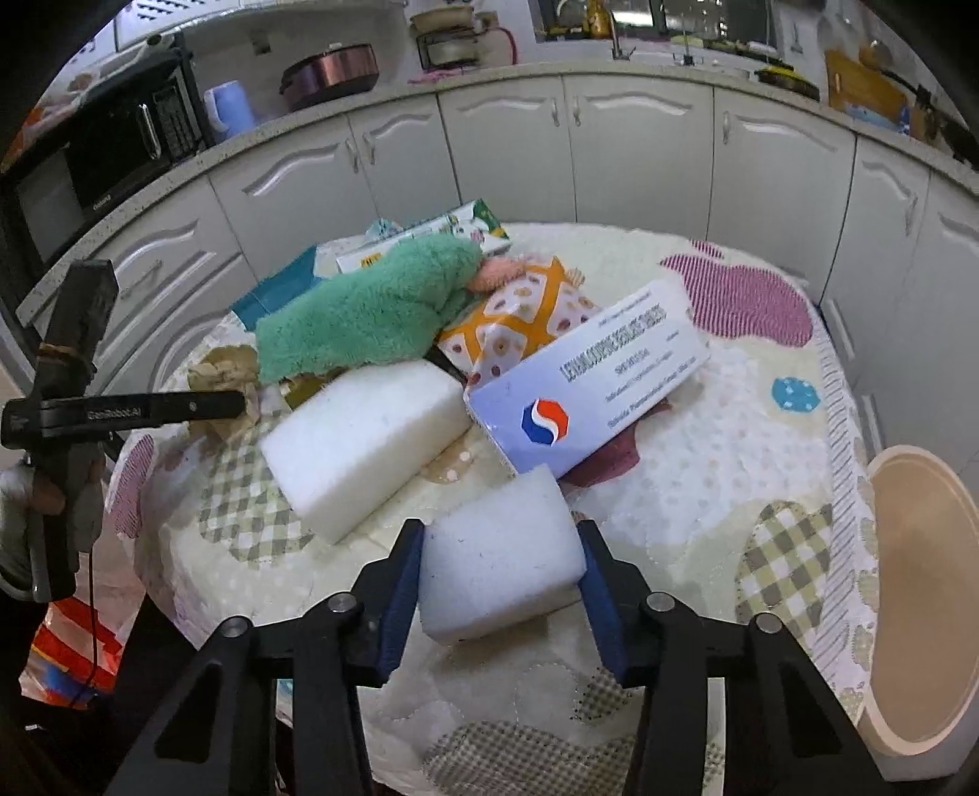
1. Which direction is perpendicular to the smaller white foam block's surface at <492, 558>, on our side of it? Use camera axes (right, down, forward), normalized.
x=-0.28, y=-0.62, z=-0.73
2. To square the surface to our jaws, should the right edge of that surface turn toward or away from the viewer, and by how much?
Turn it away from the viewer by 16°
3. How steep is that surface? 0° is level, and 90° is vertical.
7°
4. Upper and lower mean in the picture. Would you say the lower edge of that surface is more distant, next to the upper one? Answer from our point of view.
Nope
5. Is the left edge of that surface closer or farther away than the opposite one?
Farther away
